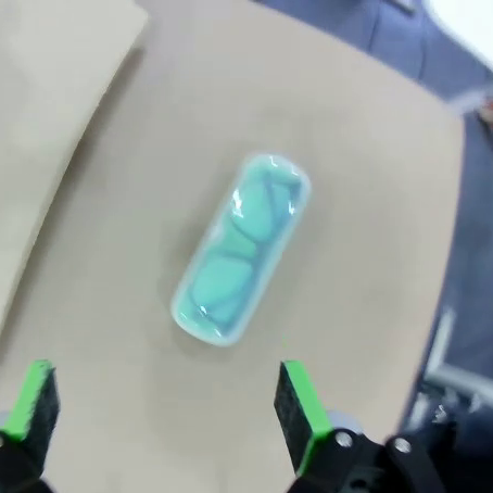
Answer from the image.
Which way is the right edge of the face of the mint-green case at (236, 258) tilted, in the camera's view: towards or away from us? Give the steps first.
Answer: Normal (right, down, forward): x=0.21, y=-0.06, z=-0.97
Result: Away.
